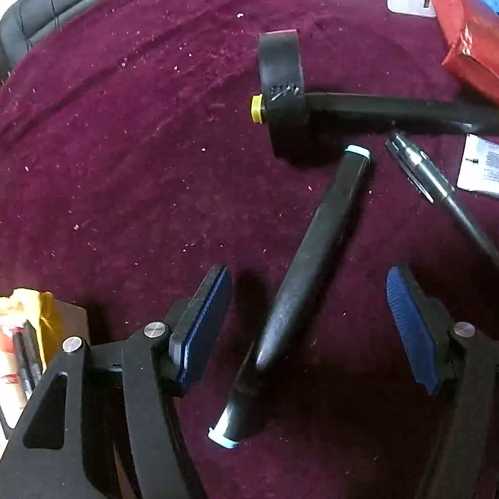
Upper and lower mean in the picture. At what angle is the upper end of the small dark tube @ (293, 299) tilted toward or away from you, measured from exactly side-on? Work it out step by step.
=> Ends: upper (361, 147); lower (219, 444)
Axis, lower to upper (right, down, forward): (0.46, -0.88, 0.13)
Result: away by 3°
